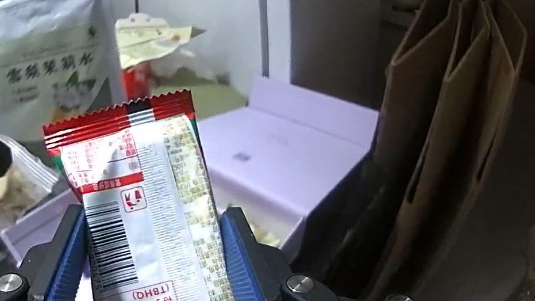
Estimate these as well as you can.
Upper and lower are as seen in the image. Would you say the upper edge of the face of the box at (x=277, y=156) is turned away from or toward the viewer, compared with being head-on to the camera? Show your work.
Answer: Normal (right, down, forward): [0.17, -0.89, -0.42]
Result: Away from the viewer
